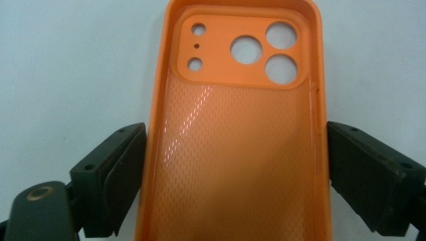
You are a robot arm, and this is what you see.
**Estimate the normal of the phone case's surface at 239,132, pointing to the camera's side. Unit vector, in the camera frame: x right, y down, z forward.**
x=-0.01, y=-0.22, z=-0.98

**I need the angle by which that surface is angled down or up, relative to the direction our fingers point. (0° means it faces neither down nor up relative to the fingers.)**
30° up

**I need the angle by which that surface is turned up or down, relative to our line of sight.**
10° up

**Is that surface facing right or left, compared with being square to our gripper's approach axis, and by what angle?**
1° left

